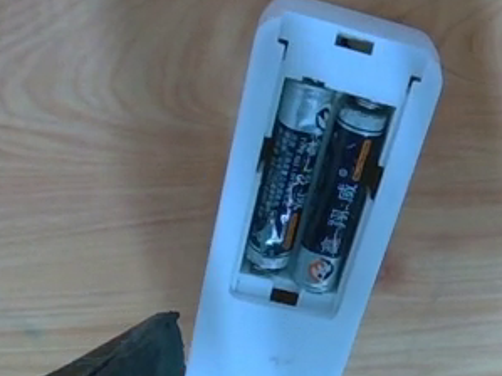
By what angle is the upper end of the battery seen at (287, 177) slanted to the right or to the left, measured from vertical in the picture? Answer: right by 15°
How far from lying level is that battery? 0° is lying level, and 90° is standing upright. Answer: 0°
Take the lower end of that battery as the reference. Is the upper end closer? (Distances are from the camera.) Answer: yes
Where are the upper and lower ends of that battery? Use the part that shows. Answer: (312, 83) and (263, 271)
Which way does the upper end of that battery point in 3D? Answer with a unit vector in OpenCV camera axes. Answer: x=0.20, y=-0.86, z=-0.47
